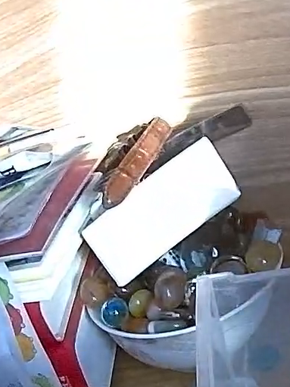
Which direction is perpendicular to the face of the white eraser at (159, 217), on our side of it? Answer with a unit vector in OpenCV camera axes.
[-0.09, 0.17, -0.98]

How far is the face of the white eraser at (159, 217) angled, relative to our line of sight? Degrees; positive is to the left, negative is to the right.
3

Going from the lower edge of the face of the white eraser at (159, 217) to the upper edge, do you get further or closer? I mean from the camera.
closer

